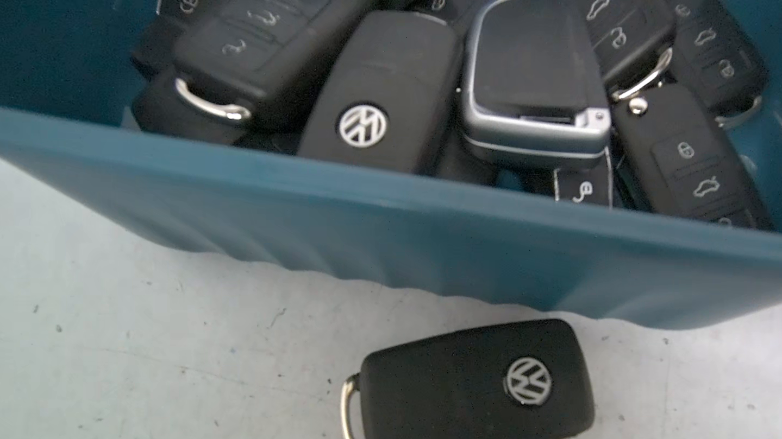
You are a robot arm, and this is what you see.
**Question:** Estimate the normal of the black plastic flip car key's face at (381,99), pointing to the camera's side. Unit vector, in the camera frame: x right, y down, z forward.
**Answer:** (-0.08, -0.52, -0.85)

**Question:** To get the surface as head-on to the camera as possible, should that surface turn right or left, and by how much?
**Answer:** Turn it right by 7°.

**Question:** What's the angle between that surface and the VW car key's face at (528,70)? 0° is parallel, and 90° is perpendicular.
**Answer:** 2°.

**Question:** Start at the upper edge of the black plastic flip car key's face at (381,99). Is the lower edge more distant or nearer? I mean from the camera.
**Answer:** Nearer.

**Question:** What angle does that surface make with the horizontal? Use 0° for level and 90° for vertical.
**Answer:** 1°.

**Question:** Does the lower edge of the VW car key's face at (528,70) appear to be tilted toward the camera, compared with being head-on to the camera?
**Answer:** Yep.

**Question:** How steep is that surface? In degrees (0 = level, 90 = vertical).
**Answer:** 2°.

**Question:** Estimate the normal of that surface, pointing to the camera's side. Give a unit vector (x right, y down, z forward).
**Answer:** (-0.12, -0.51, -0.85)

